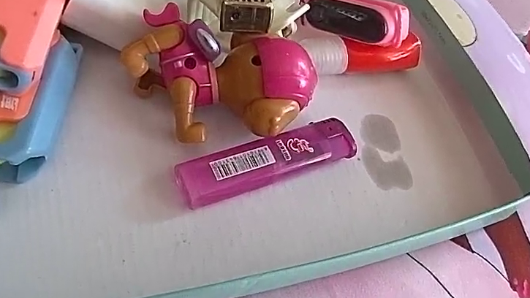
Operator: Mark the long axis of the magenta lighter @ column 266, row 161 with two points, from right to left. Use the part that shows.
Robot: column 352, row 130 and column 179, row 191
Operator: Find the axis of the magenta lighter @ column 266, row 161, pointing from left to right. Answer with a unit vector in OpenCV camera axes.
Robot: x=0.85, y=-0.28, z=0.45
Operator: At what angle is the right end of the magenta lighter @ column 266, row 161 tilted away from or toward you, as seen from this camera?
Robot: 28° away from me
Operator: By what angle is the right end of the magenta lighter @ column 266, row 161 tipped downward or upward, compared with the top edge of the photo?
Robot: 19° upward
